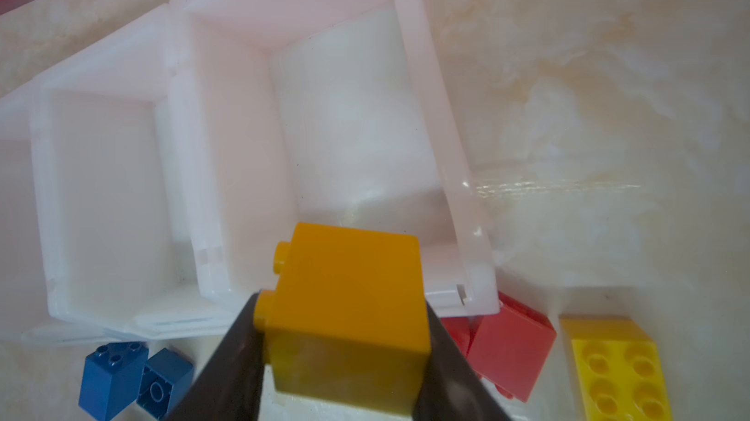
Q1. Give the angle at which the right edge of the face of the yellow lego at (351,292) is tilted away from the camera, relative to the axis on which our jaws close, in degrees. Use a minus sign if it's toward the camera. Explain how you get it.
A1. Normal (right, down, forward): [0.14, -0.62, -0.77]
Line between the fingertips: [0.99, -0.01, 0.14]
Result: 2

